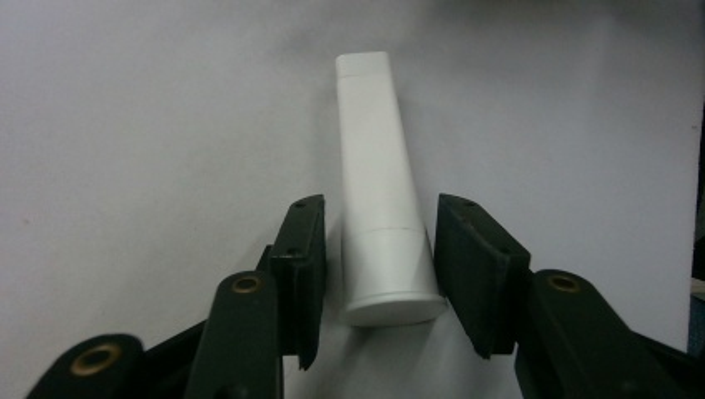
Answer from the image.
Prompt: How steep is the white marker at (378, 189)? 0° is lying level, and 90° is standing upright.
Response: 1 deg

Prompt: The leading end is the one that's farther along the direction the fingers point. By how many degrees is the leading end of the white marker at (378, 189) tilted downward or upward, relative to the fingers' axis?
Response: up by 42 deg

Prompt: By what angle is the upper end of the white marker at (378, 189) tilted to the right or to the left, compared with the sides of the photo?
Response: left by 7 deg

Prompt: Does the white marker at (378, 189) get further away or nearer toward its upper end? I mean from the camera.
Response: further away

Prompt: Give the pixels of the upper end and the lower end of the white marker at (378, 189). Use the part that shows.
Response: (360, 52) and (395, 325)

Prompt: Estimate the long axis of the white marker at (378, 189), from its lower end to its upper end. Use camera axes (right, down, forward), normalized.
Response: [-0.07, -0.86, 0.50]

